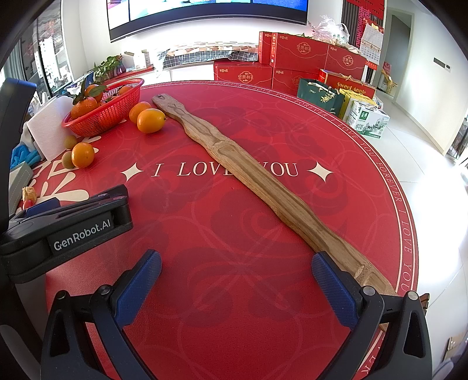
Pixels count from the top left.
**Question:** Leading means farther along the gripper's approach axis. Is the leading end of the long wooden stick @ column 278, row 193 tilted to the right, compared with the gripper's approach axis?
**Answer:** No

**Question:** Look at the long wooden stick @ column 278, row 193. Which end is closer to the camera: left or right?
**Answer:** Right

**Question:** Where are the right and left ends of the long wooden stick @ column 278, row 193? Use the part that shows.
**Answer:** column 389, row 302 and column 153, row 97

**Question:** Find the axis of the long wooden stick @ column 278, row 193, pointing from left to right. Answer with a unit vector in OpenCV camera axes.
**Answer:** x=0.62, y=0.60, z=-0.50

